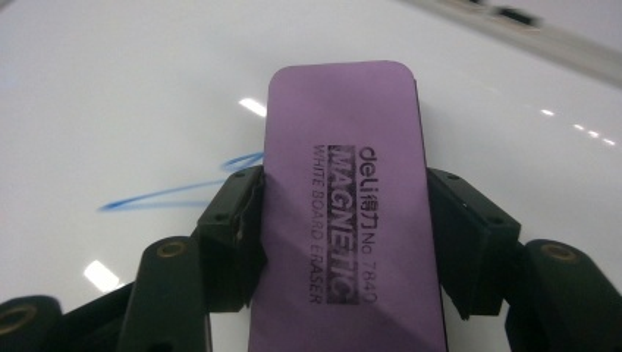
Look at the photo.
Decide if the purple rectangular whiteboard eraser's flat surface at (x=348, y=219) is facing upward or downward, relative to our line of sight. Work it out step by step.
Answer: Normal (right, down, forward): x=-0.10, y=-0.30, z=-0.95
Result: Upward.
